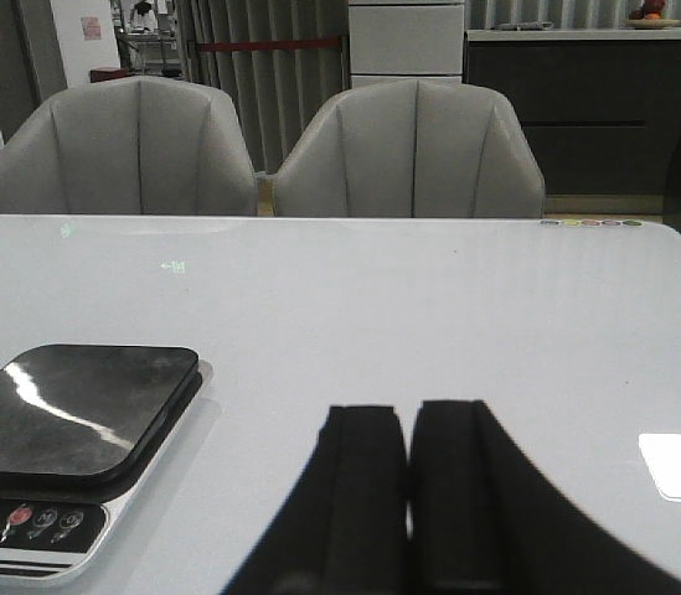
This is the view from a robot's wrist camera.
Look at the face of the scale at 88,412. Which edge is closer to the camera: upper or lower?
Lower.
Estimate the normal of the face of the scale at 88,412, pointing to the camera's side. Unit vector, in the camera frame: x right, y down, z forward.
[-0.05, -0.90, -0.43]
